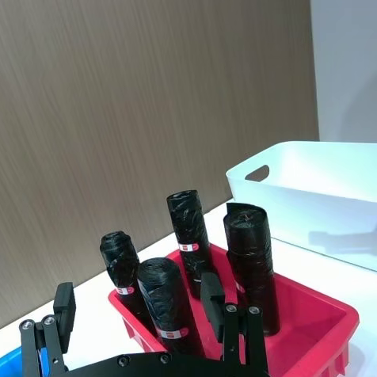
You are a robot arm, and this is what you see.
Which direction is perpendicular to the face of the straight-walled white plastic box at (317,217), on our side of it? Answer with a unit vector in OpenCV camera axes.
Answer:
x=-0.72, y=0.48, z=-0.51
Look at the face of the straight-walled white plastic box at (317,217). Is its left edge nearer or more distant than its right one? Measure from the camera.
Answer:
more distant
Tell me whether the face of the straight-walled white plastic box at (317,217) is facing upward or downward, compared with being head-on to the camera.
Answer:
down
